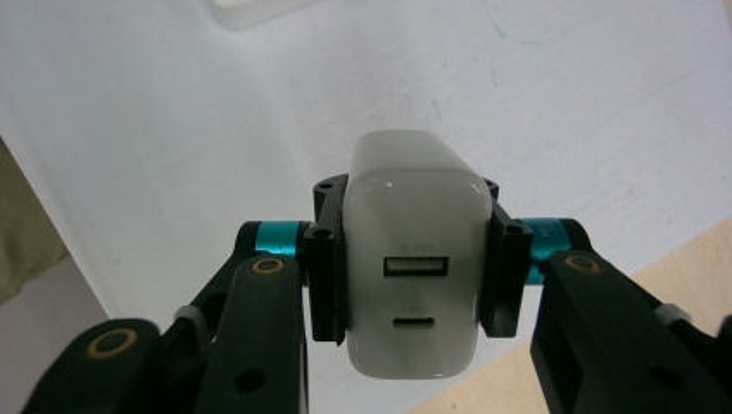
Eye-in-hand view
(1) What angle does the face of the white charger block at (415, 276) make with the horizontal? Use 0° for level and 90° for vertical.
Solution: 18°
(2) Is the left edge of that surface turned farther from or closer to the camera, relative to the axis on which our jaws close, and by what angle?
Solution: Farther by 1°
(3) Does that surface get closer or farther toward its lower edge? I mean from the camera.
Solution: Farther
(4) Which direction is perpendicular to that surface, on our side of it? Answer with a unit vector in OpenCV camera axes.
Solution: [-0.01, 0.28, -0.96]
